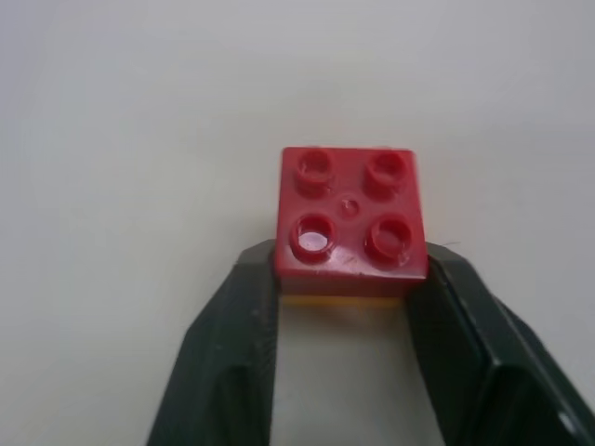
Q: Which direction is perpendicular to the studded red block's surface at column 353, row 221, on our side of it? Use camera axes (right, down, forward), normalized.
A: x=-0.03, y=-0.39, z=-0.92
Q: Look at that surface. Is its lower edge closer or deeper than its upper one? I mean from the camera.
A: Closer.
